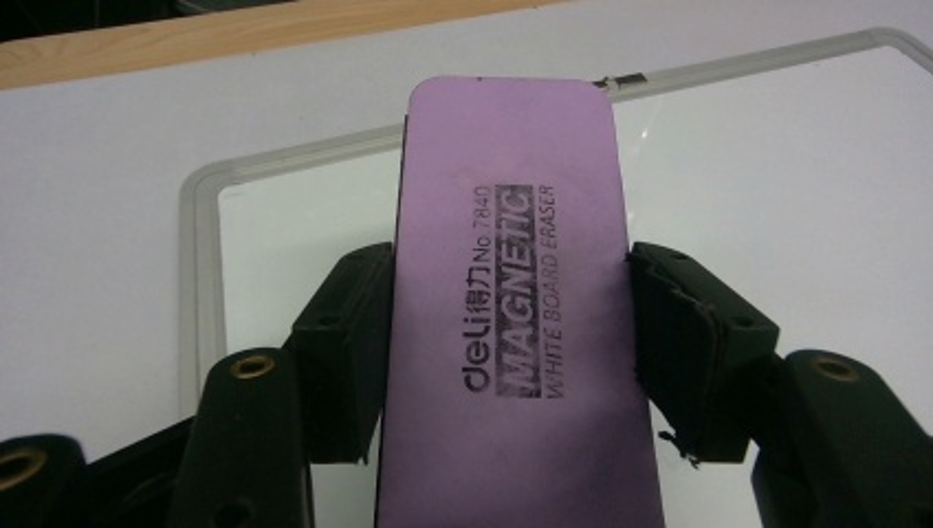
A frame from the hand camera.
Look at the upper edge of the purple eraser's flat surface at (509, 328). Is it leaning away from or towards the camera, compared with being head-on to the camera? away
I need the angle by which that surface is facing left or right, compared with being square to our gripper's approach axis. right by 2 deg
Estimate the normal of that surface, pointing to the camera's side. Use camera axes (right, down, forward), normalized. [0.02, -0.37, -0.93]
